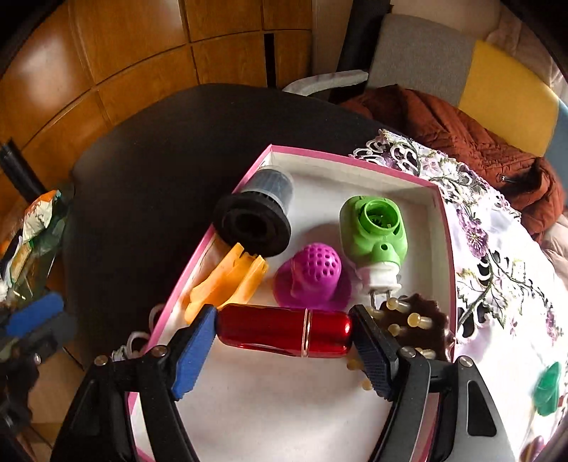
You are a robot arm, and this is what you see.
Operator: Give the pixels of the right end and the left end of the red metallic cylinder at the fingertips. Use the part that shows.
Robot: (351, 337) and (216, 320)
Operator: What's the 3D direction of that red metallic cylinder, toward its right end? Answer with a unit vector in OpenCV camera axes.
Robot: (0.98, 0.03, -0.21)
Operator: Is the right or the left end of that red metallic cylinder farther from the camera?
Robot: left
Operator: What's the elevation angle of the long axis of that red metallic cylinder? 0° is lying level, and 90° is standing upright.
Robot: 6°
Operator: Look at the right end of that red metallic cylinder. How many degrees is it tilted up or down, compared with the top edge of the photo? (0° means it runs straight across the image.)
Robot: down by 7°
